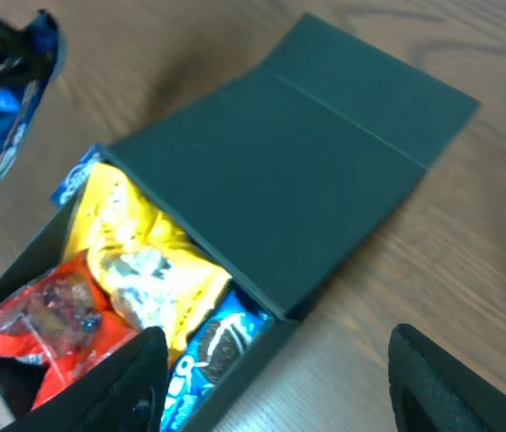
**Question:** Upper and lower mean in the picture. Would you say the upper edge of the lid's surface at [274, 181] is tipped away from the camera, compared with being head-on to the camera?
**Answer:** Yes.

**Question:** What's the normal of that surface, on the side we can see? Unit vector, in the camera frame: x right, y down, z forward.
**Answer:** [0.02, -0.58, -0.81]

